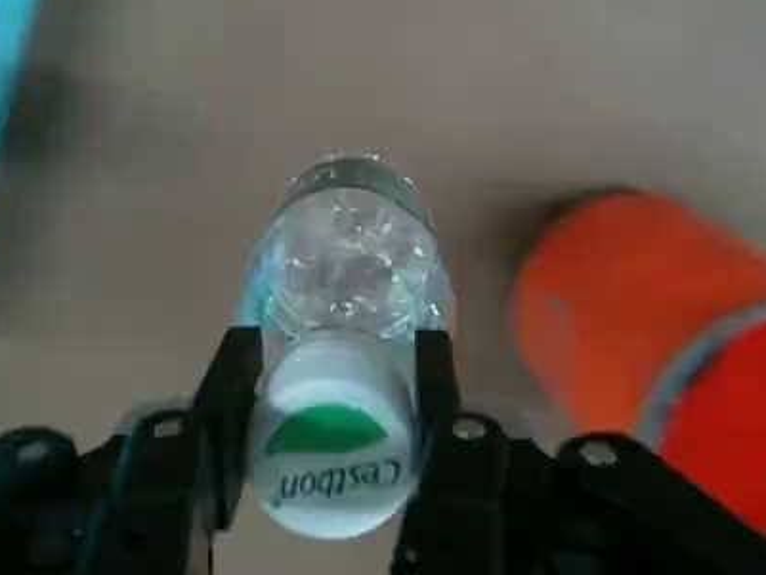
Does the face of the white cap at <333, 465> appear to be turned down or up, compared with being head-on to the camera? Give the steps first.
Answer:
Normal (right, down, forward): x=0.00, y=0.43, z=-0.91
Result: down
